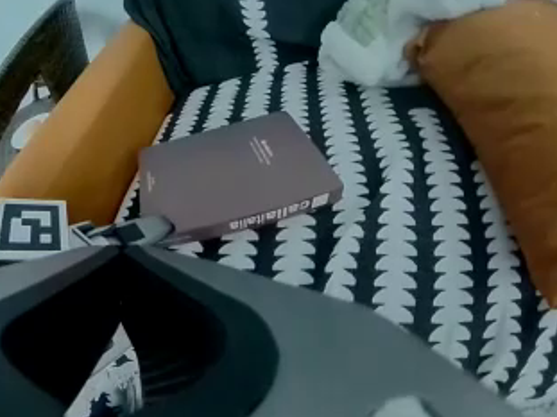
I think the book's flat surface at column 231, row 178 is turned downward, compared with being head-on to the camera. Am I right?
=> nope
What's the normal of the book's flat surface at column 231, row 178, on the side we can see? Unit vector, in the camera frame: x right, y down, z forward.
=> [-0.01, -0.51, -0.86]
